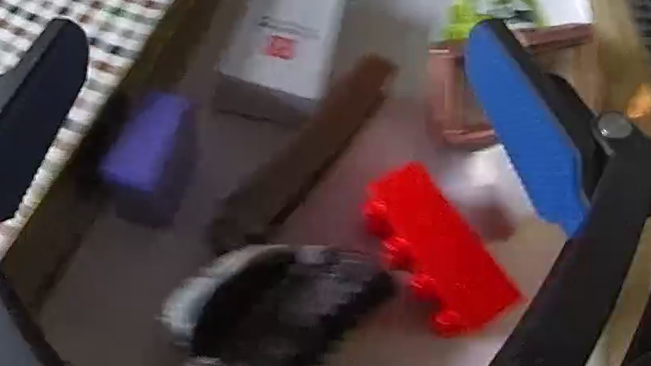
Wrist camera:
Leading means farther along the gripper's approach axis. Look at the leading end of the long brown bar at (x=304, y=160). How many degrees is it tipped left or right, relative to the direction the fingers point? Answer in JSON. {"direction": "right", "degrees": 40}
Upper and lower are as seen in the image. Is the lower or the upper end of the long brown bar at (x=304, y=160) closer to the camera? Lower
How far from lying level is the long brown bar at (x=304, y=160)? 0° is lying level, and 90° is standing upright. 3 deg
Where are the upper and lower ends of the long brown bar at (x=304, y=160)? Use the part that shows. (x=390, y=61) and (x=211, y=251)
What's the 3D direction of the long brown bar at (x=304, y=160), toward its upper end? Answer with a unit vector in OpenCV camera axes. x=0.56, y=-0.70, z=0.45
